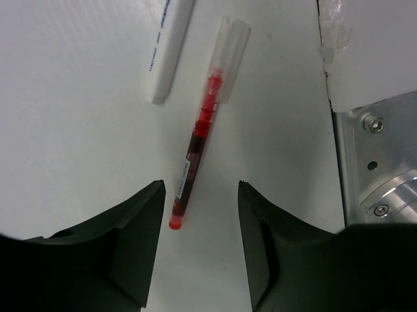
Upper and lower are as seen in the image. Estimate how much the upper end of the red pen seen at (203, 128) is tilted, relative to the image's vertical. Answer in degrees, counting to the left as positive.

-18

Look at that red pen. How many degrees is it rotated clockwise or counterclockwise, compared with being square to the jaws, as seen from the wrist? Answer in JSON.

{"direction": "CW", "degrees": 20}

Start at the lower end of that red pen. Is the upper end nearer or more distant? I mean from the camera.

Nearer.

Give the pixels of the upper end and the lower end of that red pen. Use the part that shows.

(237, 19) and (171, 228)

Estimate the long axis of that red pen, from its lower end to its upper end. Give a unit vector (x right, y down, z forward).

[0.30, -0.88, -0.36]

